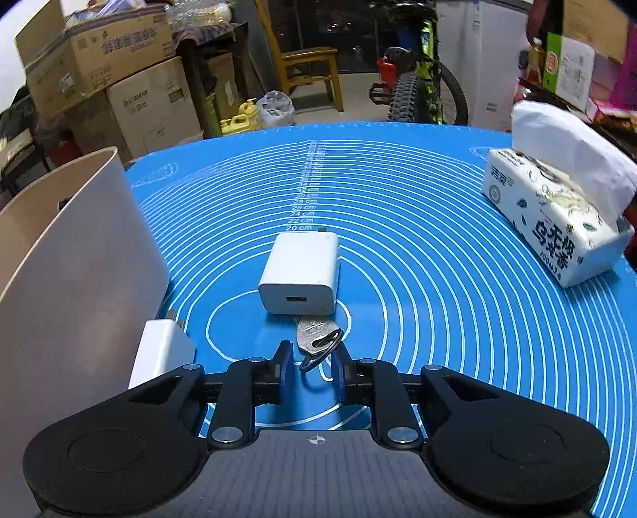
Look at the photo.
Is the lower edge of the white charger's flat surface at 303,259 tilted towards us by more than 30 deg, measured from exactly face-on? yes
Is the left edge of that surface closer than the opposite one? no
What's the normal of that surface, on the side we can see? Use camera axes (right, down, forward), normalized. x=-0.10, y=-0.73, z=-0.68
